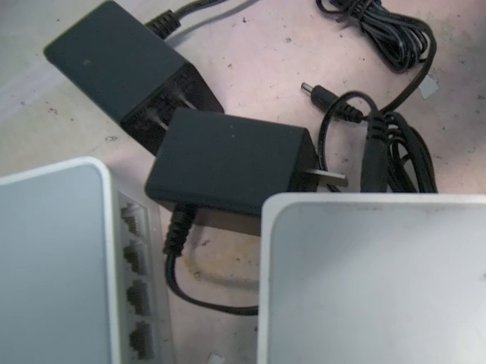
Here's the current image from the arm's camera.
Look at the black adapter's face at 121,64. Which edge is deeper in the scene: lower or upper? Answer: Upper
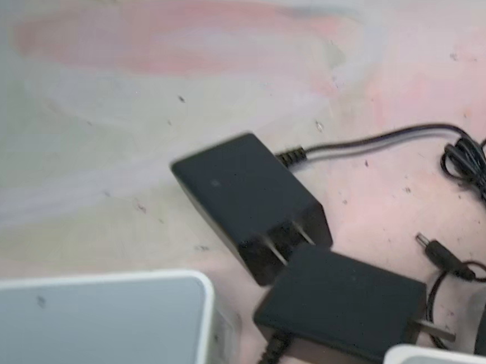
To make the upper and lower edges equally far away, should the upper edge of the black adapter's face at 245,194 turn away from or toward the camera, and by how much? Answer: Turn it 47 degrees toward the camera
